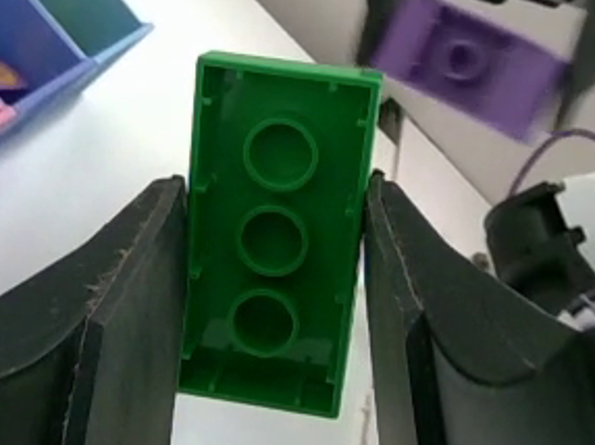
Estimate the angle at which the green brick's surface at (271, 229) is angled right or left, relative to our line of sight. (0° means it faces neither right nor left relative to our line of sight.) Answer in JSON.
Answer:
{"direction": "left", "degrees": 10}
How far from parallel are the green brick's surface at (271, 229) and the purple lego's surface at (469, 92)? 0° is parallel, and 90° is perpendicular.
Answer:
14 degrees.
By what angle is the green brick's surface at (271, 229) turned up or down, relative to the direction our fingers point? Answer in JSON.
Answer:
{"direction": "up", "degrees": 39}
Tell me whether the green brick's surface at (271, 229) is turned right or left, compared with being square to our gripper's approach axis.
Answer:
Left.
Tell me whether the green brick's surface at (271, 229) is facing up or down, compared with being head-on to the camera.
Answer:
Down.
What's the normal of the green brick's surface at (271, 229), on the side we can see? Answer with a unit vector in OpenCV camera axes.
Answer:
(-0.13, 0.34, -0.93)
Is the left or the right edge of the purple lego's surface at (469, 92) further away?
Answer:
The left edge.
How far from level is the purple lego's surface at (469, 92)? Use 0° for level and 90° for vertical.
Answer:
84 degrees.
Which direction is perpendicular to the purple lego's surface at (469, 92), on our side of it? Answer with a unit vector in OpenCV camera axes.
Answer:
(-0.34, 0.23, -0.91)
